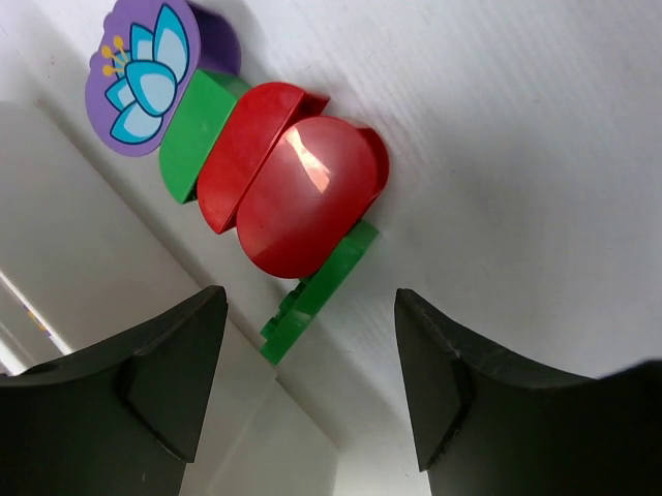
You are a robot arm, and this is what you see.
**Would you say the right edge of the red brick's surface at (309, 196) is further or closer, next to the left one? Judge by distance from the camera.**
closer

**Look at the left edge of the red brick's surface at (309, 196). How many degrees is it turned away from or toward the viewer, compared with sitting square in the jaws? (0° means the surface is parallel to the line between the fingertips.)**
15° away

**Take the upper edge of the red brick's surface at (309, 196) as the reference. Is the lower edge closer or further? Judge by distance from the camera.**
further

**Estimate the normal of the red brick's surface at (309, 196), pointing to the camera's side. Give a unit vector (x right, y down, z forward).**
x=-0.25, y=0.29, z=-0.93

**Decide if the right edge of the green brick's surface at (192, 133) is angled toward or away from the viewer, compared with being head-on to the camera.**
toward

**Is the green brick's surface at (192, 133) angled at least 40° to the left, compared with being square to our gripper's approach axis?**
no

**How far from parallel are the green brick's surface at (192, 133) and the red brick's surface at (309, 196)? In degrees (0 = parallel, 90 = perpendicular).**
2°

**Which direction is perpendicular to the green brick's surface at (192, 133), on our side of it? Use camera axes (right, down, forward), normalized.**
x=-0.27, y=0.27, z=-0.92

